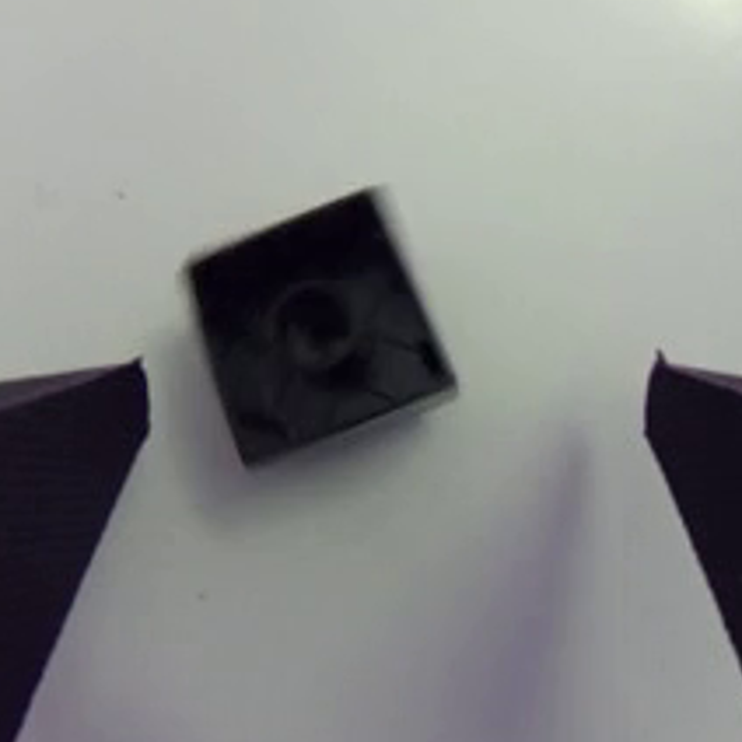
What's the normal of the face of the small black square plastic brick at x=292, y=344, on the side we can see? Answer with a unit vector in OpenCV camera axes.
[-0.06, 0.04, -1.00]
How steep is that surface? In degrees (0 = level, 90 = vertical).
1 degree.
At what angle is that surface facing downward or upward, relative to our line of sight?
Downward by 1 degree.
